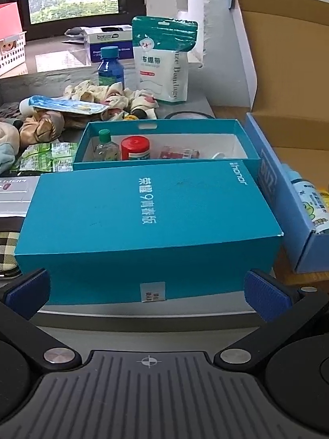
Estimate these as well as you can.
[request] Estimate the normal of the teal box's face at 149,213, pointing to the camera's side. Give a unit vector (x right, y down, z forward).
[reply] [0.00, -0.73, -0.69]
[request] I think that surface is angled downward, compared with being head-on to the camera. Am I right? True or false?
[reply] False
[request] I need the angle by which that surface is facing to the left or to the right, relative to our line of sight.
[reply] To the left by 3 deg
